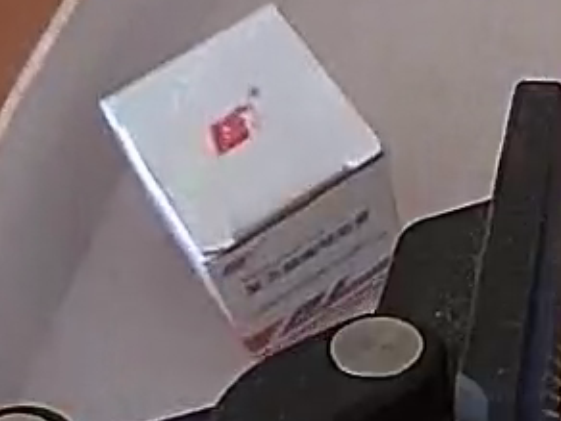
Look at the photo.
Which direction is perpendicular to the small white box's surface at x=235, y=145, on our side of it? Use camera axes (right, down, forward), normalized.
(-0.14, -0.38, -0.91)

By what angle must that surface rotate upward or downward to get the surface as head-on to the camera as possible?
turn it 26° down

